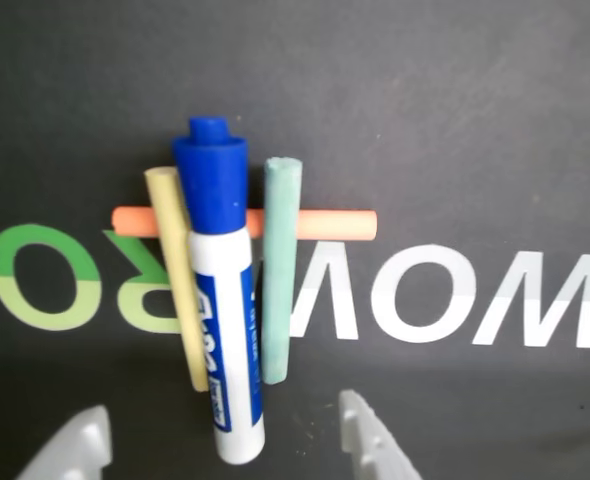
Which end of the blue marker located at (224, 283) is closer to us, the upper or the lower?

the upper end

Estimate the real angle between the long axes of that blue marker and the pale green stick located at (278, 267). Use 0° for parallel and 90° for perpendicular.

4°

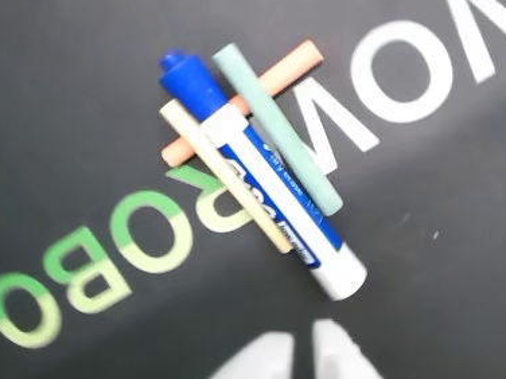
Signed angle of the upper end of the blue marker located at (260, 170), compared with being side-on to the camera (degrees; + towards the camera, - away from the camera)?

13

